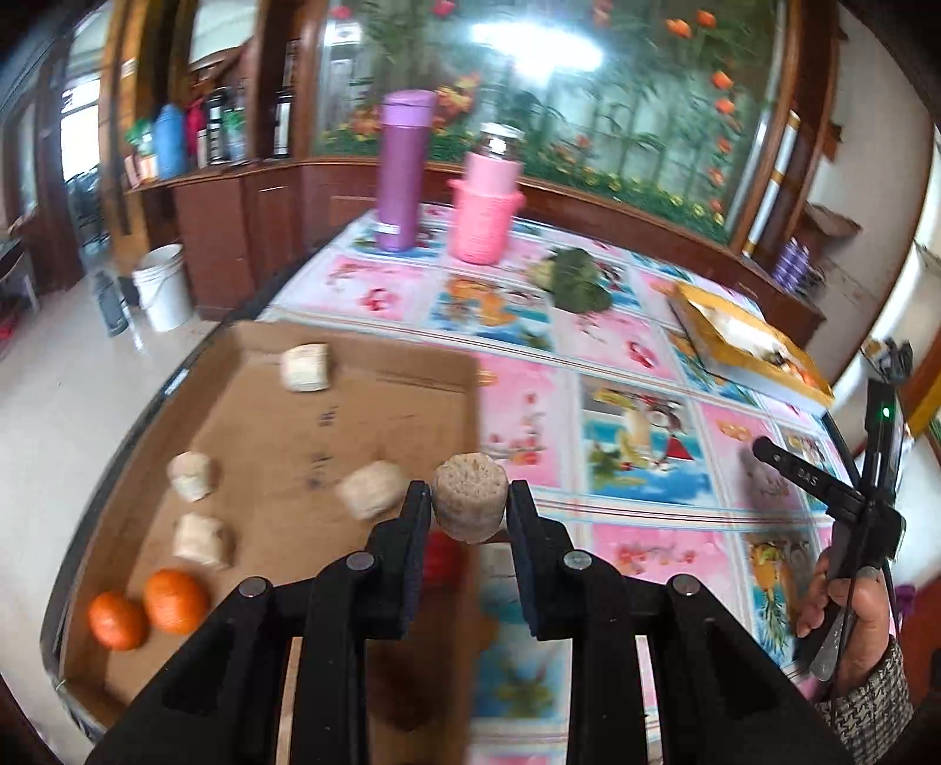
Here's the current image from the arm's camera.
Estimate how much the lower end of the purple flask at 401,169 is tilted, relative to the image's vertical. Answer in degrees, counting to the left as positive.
4
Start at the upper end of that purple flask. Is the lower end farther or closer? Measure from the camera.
Farther
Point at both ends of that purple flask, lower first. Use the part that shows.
397,250 and 409,89
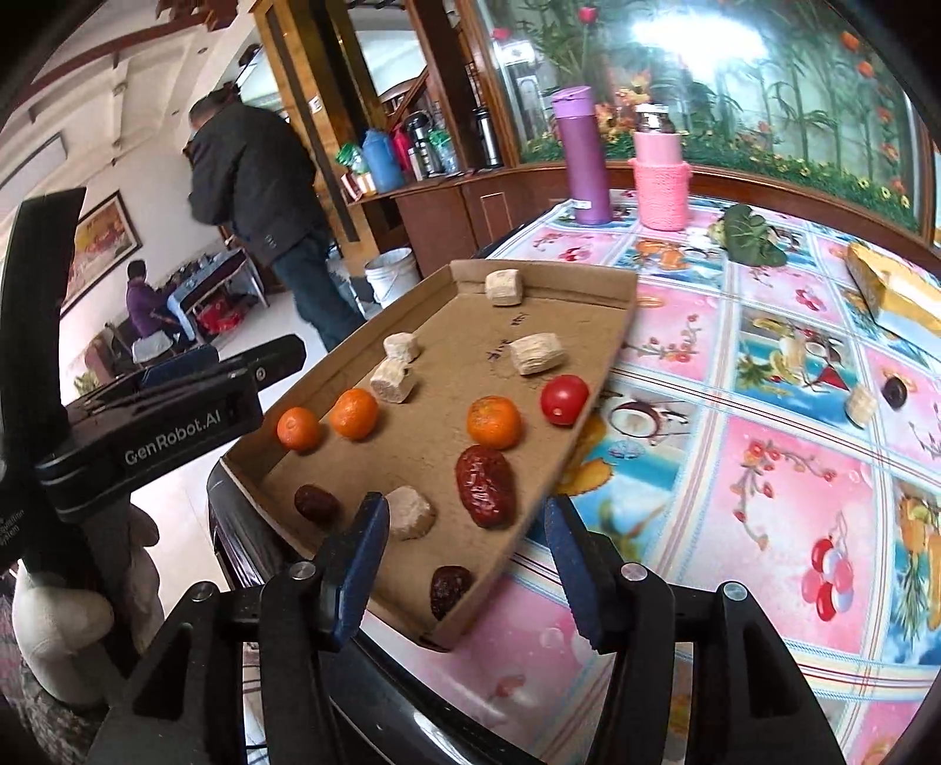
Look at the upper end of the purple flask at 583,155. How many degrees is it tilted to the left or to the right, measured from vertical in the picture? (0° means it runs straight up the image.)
10 deg to the left
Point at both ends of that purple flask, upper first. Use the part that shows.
568,87 and 594,224
